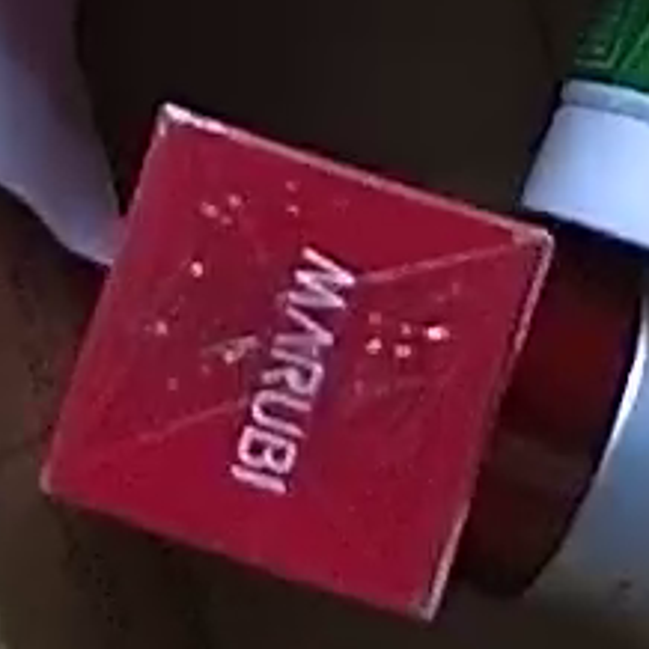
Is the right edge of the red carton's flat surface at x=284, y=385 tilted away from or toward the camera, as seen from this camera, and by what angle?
0 degrees

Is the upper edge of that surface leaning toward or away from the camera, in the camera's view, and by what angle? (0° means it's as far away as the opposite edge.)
6 degrees toward

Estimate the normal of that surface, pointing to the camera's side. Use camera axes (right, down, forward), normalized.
(0.03, 0.06, -1.00)

